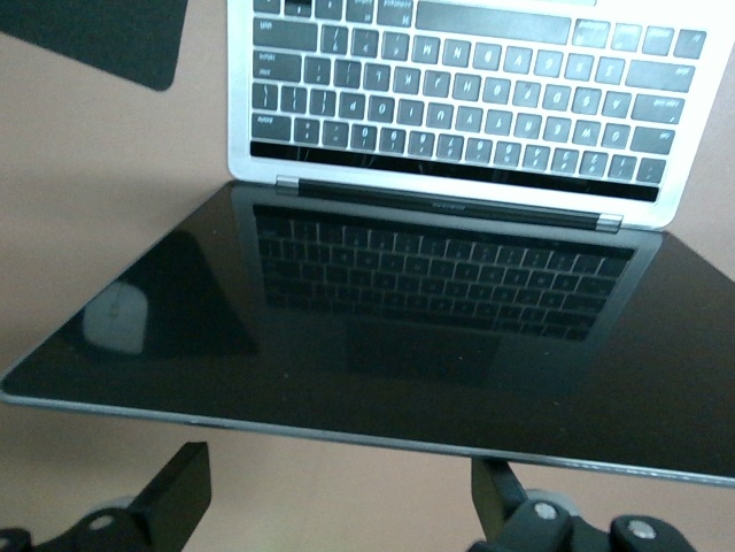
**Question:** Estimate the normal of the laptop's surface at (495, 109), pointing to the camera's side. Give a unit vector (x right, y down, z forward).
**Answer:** (-0.06, 0.33, -0.94)

